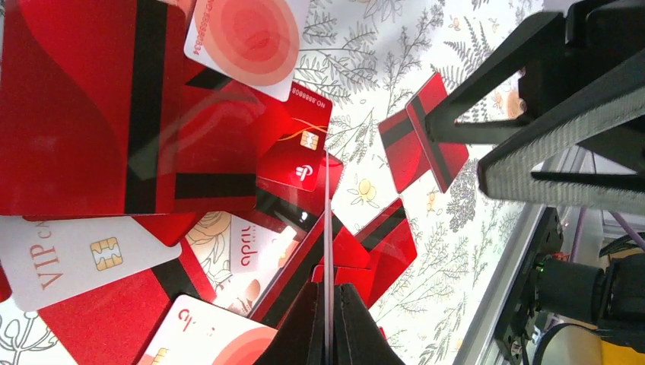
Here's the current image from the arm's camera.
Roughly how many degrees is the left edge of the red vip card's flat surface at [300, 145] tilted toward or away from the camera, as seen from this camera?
36° toward the camera

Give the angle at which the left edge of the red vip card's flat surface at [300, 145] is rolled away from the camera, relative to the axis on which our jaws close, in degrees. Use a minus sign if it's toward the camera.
-41

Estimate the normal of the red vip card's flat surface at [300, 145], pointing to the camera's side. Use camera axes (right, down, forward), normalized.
[0.64, 0.05, -0.77]

